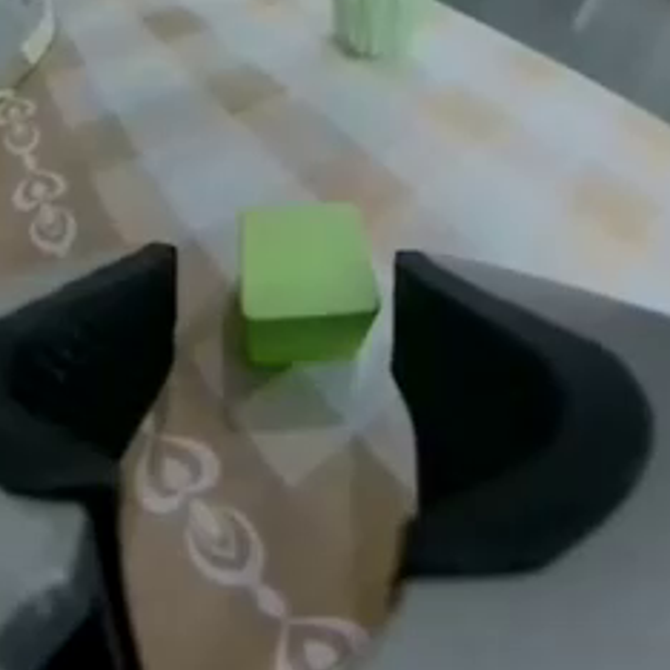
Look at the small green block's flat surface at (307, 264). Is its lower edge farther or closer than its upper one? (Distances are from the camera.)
closer
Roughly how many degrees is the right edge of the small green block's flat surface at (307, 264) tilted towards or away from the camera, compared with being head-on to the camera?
away from the camera by 6°
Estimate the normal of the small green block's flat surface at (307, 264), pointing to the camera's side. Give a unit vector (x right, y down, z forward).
[0.14, -0.37, -0.92]
